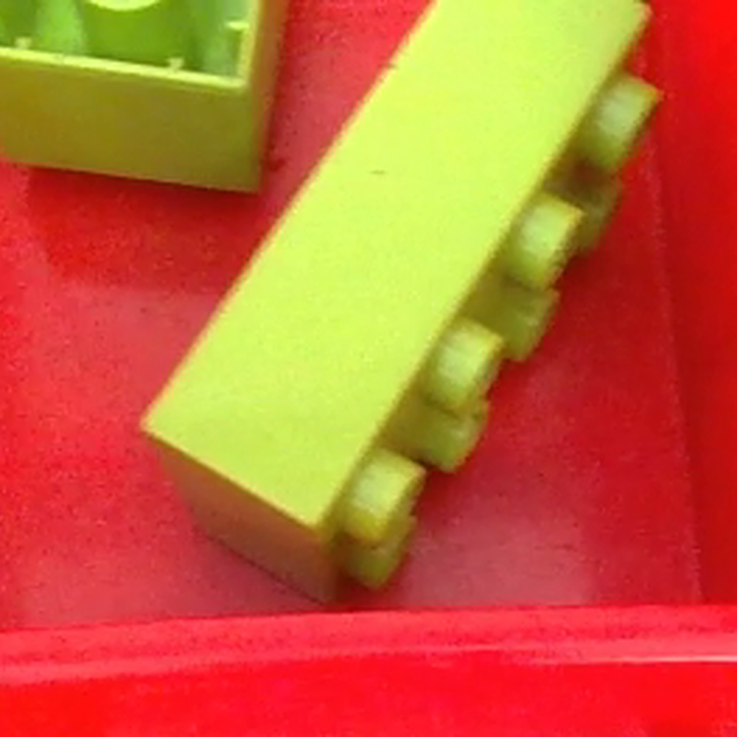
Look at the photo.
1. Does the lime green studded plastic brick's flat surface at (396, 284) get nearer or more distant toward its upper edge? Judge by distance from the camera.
More distant.
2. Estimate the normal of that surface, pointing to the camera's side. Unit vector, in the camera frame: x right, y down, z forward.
x=0.00, y=-0.41, z=-0.91
